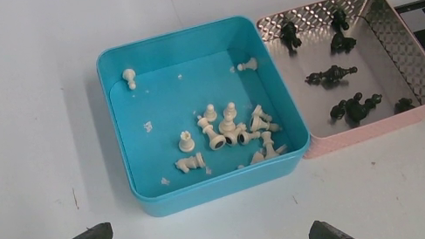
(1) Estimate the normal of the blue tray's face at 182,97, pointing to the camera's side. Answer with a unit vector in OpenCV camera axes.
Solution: (-0.01, -0.51, -0.86)
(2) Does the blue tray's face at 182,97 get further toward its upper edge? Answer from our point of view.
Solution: yes
